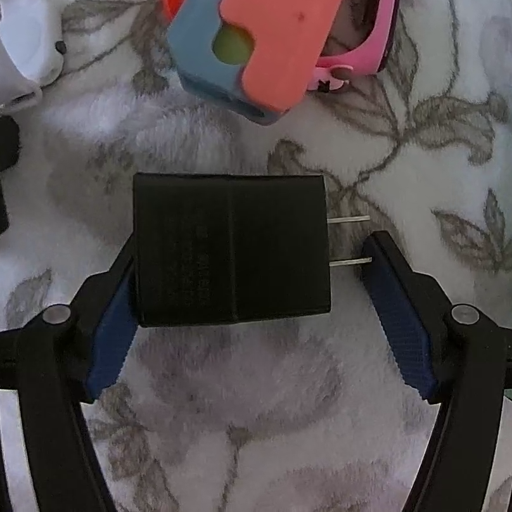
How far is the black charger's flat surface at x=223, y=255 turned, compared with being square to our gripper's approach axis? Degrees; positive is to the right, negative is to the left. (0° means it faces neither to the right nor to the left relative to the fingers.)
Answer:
5
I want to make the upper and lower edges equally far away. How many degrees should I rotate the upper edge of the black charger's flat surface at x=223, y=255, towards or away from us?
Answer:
Turn it away from us by 2 deg.
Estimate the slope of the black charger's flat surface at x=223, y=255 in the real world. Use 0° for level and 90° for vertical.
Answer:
6 deg.
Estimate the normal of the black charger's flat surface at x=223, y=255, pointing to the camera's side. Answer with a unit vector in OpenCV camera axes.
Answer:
(0.08, 0.03, -1.00)
